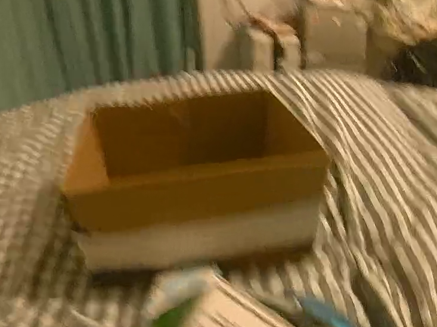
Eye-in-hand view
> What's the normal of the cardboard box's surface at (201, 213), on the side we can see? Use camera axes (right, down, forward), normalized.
x=0.20, y=0.44, z=-0.88
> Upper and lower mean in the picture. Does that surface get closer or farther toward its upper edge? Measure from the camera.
closer
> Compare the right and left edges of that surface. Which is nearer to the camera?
left
